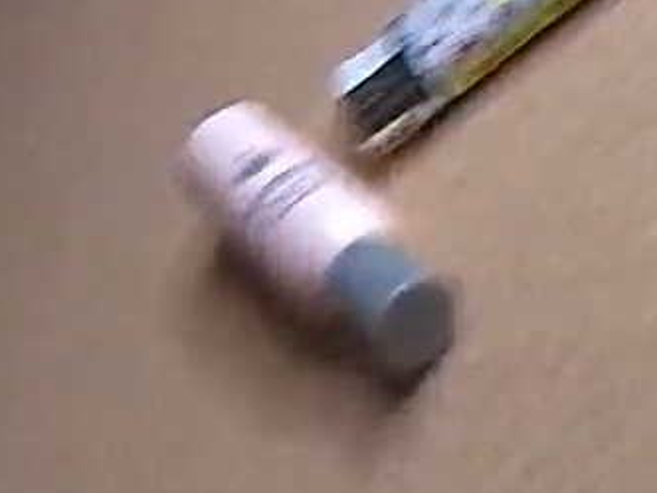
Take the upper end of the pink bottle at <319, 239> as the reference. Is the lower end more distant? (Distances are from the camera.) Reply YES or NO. NO
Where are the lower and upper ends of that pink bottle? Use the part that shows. <439, 357> and <204, 117>
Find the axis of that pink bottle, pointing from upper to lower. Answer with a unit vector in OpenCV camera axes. x=0.52, y=0.49, z=-0.70
